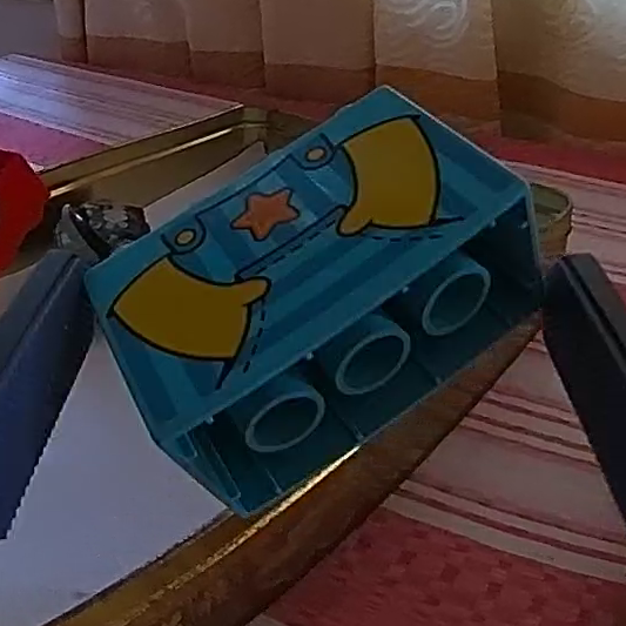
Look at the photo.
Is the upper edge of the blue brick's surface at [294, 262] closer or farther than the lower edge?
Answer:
Farther
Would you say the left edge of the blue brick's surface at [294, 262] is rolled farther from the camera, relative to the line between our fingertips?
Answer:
Yes
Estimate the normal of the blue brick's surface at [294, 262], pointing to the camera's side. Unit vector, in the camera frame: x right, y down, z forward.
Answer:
(-0.27, -0.52, -0.81)
